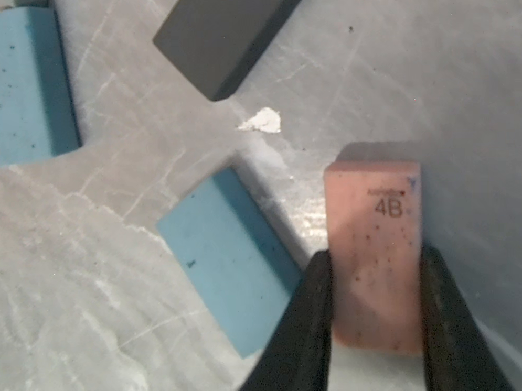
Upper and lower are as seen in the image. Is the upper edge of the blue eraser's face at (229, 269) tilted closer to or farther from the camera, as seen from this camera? closer to the camera
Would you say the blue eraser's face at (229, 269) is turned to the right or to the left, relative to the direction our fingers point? to the left
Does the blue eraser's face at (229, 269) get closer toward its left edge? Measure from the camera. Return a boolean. false
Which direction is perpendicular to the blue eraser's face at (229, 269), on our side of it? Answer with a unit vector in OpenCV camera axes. [-0.47, 0.35, -0.81]
